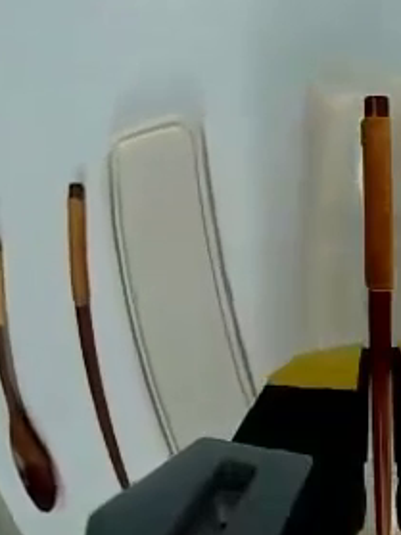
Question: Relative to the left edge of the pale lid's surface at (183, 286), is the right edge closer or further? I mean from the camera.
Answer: closer

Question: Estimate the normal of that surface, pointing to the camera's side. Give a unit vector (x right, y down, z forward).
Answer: x=-0.41, y=0.05, z=-0.91

